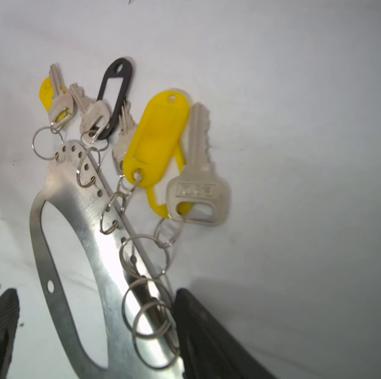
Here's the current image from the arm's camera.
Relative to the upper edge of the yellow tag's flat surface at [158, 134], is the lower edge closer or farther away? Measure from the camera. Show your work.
Normal (right, down, forward): x=-0.17, y=-0.12, z=-0.98
Result: closer
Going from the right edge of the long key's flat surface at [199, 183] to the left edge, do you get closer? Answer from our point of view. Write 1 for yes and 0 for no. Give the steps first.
Normal (right, down, forward): x=-0.22, y=-0.07, z=-0.97
Result: 0
